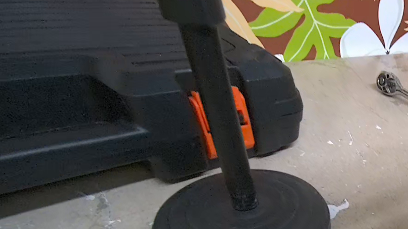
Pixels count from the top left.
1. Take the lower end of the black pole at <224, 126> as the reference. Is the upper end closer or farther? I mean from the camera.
closer
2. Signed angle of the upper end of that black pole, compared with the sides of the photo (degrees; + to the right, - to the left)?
-15
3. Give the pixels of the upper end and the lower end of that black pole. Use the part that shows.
<197, 24> and <246, 210>
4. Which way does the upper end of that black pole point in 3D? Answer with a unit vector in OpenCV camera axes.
x=-0.16, y=-0.90, z=-0.40
